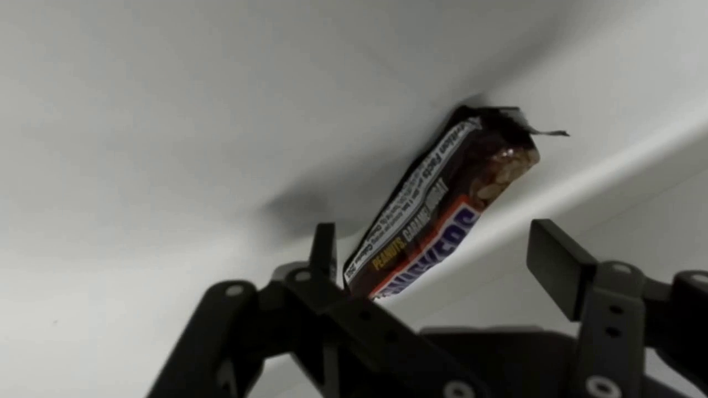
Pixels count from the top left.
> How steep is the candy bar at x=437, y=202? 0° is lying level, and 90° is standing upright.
1°
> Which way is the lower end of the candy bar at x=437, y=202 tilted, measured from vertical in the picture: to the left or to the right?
to the left
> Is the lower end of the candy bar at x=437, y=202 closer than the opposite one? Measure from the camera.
no
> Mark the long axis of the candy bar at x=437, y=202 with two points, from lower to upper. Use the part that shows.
x=357, y=298 and x=522, y=100
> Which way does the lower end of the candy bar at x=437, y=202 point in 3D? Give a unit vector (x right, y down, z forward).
(-0.40, 0.64, 0.66)
